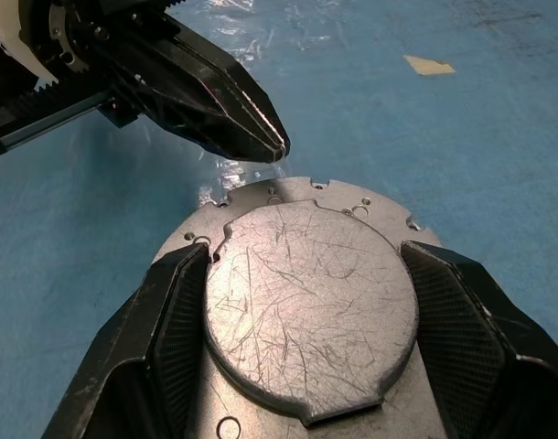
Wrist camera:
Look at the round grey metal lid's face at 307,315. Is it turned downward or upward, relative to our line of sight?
up
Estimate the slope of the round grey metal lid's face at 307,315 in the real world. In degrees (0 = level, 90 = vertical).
3°
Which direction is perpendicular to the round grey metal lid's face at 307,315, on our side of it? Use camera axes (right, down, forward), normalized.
(0.00, -0.66, -0.75)
